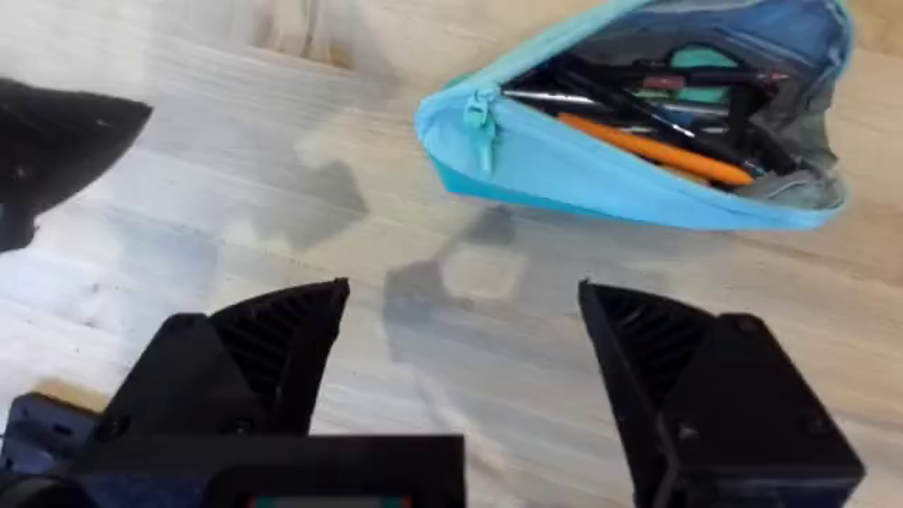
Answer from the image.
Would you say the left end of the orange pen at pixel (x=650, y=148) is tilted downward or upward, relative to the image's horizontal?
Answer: up
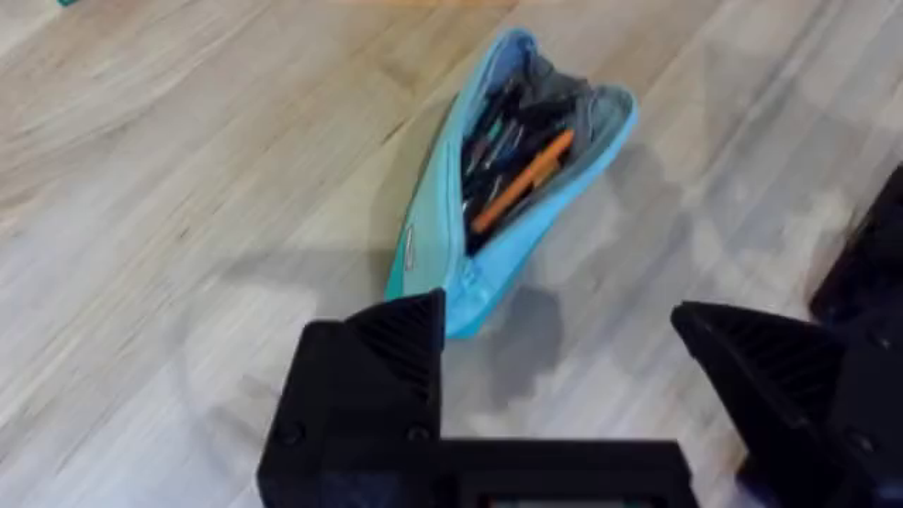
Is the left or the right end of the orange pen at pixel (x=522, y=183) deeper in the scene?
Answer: right
